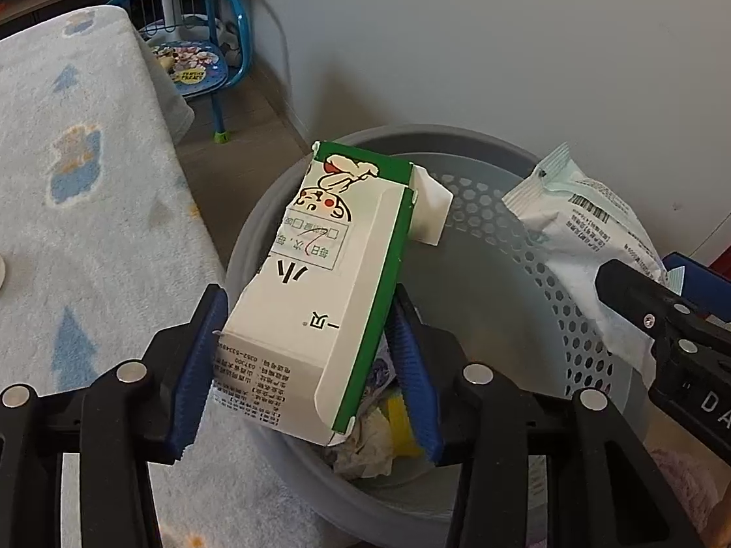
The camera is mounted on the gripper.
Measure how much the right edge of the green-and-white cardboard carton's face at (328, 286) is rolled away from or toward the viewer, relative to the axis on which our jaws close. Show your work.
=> Normal (right, down, forward): x=0.12, y=-0.44, z=-0.89
Line between the fingertips: x=0.99, y=-0.01, z=0.16
Result: Toward by 1°
